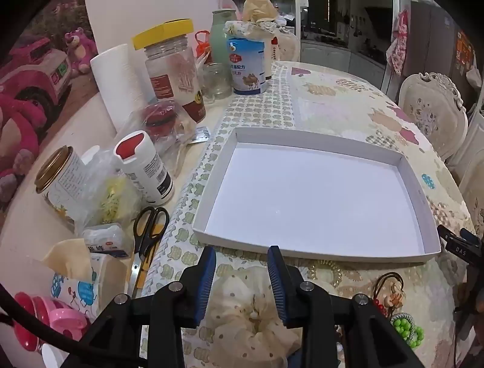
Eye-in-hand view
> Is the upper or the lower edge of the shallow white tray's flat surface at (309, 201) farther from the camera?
the upper edge
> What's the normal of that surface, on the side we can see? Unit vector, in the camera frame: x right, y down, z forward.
[-0.08, -0.65, -0.75]
